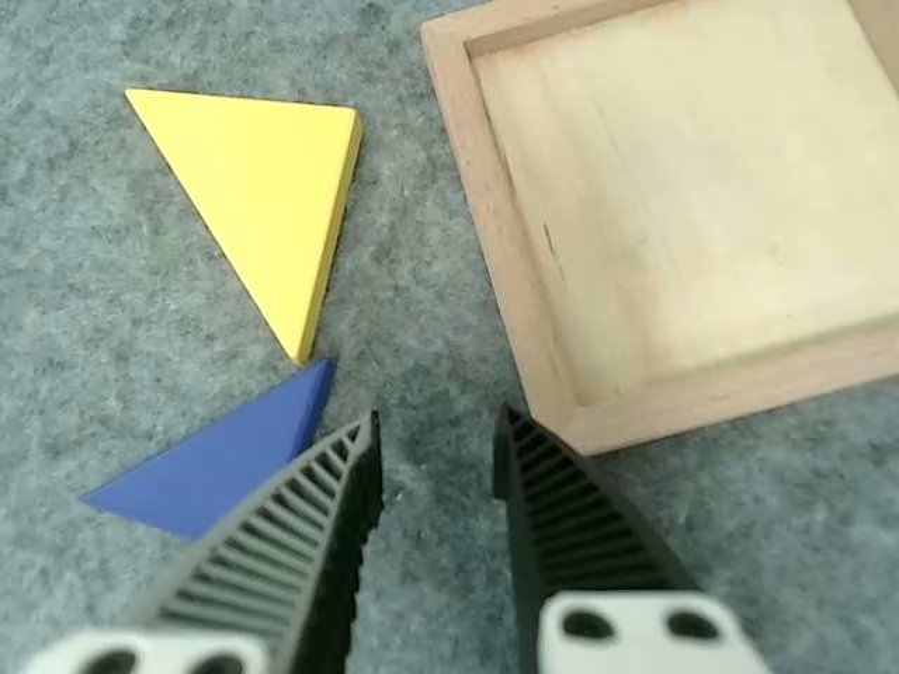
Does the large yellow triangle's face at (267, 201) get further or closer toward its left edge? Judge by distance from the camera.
further
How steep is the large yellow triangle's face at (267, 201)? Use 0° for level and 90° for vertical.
2 degrees
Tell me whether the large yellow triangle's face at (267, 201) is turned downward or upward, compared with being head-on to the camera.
upward
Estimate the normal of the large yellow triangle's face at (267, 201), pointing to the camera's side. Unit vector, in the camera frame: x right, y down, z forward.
(-0.14, -0.22, -0.97)
